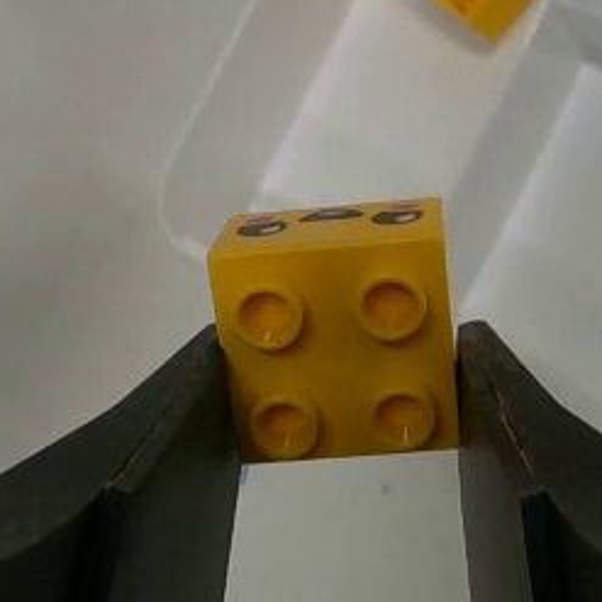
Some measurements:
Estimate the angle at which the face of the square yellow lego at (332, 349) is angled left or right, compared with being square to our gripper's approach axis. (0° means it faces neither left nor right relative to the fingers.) left by 4°
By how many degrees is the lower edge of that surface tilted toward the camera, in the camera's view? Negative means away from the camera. -21
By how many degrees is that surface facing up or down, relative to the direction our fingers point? up by 37°
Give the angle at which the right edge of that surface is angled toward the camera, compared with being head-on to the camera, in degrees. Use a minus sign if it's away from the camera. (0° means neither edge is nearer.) 7
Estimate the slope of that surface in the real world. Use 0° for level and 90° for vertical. 35°
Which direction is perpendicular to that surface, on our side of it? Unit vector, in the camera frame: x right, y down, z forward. (-0.14, 0.31, -0.94)
